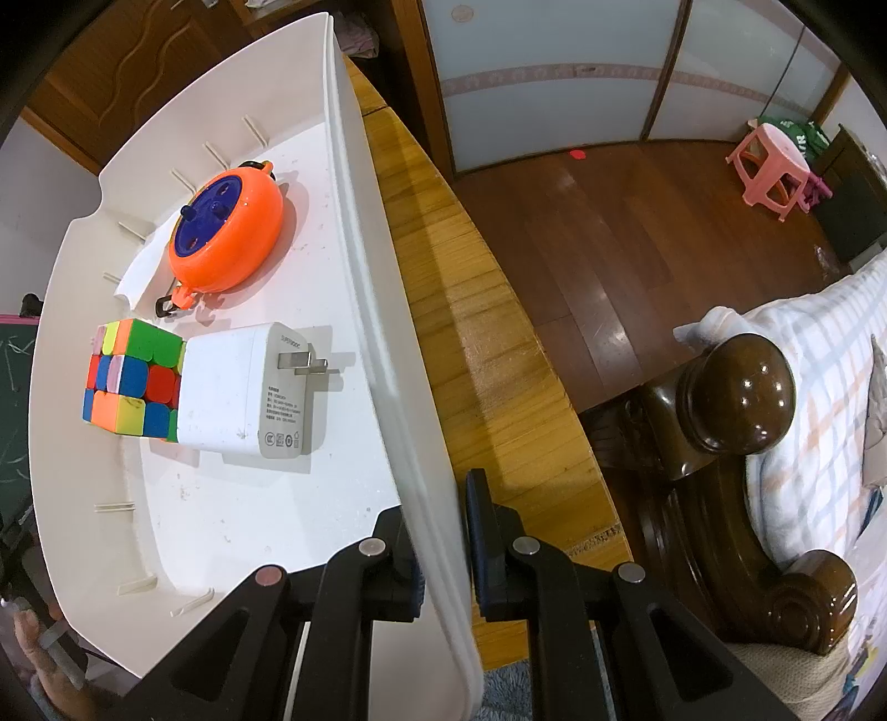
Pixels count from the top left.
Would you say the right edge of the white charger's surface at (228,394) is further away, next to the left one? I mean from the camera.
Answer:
no
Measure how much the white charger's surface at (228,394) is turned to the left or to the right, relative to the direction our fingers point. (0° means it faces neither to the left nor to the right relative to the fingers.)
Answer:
left by 8°
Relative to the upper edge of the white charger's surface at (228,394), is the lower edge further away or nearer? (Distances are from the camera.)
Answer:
nearer
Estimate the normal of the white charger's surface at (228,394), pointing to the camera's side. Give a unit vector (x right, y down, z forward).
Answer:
(-0.14, -0.24, -0.96)
